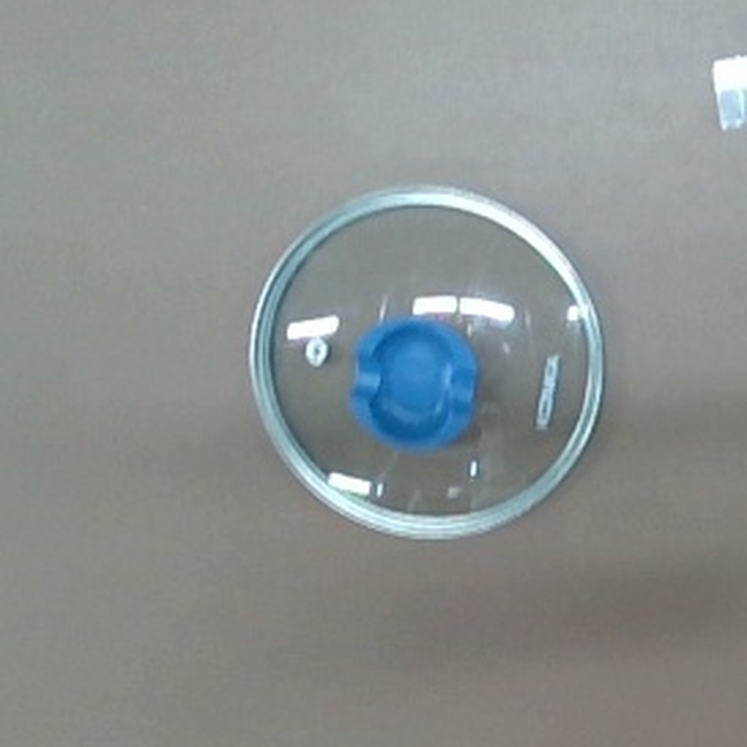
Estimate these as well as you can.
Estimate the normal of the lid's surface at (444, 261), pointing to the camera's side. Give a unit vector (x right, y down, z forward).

(-0.20, 0.14, -0.97)

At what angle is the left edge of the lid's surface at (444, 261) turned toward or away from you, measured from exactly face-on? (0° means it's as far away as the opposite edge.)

8° away.

